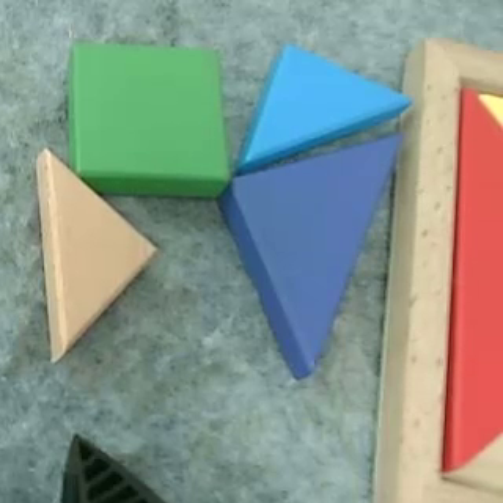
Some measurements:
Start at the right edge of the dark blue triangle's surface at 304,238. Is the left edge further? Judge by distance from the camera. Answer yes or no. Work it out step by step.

Normal (right, down, forward): x=0.39, y=-0.39, z=-0.83
Result: no

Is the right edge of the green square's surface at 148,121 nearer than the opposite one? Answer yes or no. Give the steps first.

Normal (right, down, forward): x=0.38, y=-0.39, z=-0.84
Result: no

